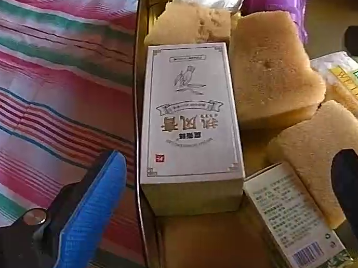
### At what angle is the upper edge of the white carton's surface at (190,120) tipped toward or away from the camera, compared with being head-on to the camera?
33° away from the camera

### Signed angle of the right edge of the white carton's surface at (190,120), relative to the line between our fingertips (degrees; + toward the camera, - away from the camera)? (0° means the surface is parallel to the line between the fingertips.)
-2

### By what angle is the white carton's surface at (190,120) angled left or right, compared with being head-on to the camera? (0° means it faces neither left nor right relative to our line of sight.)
3° left

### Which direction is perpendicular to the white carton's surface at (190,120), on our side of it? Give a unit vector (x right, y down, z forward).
[-0.07, -0.50, -0.86]

